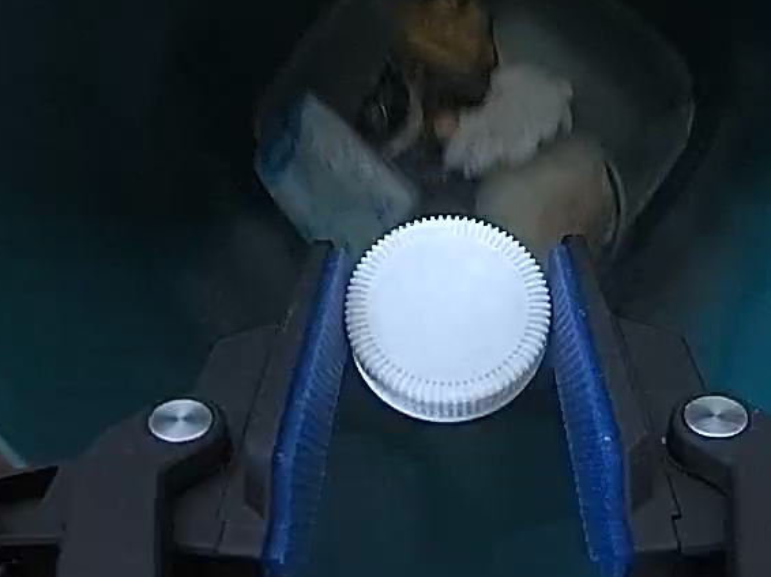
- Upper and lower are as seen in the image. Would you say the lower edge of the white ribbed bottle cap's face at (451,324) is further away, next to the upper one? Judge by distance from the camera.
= Nope.
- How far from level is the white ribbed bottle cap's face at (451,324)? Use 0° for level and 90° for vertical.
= 26 degrees.
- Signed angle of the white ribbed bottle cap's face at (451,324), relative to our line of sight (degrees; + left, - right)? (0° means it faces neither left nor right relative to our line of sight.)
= 1
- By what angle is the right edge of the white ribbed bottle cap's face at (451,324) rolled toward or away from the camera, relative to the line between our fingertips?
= Toward the camera by 1 degree.
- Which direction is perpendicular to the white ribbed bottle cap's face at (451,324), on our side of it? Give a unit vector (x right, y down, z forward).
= (-0.08, -0.33, -0.94)
